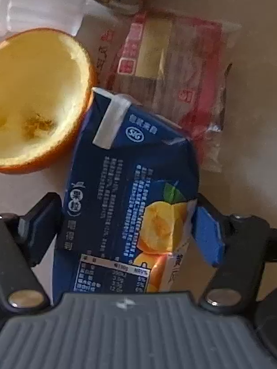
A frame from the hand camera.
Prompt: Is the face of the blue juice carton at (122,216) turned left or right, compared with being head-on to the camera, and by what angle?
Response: 7 deg left

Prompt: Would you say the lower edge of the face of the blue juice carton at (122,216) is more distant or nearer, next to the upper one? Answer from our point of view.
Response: more distant

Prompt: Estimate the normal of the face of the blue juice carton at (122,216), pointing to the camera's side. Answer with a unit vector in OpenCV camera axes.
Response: x=-0.06, y=0.23, z=-0.97

